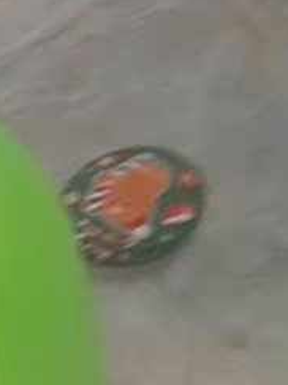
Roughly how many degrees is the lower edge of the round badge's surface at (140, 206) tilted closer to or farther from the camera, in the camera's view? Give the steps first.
Normal (right, down, forward): (0.05, -0.56, -0.82)
Result: 34 deg closer

